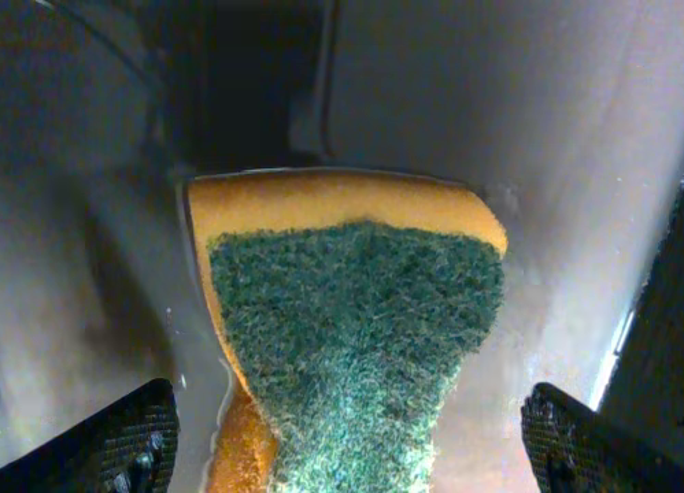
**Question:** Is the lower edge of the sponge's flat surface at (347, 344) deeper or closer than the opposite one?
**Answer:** deeper

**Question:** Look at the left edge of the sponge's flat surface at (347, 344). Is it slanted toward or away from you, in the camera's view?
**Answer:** toward

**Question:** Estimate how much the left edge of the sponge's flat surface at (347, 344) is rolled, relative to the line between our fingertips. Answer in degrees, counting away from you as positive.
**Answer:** -10

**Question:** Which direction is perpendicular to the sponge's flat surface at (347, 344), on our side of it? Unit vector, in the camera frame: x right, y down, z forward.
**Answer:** (0.14, 0.31, -0.94)

